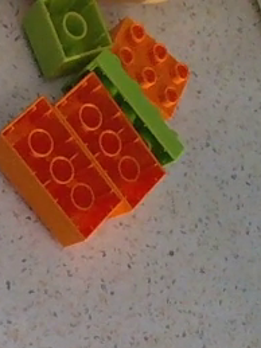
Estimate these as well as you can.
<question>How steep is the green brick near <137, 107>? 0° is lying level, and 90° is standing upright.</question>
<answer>0 degrees</answer>
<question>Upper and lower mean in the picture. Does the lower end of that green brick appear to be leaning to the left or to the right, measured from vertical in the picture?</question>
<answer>right</answer>
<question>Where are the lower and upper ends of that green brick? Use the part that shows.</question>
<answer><176, 159> and <98, 54></answer>
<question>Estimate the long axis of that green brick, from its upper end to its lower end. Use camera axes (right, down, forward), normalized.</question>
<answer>x=0.60, y=0.77, z=0.21</answer>
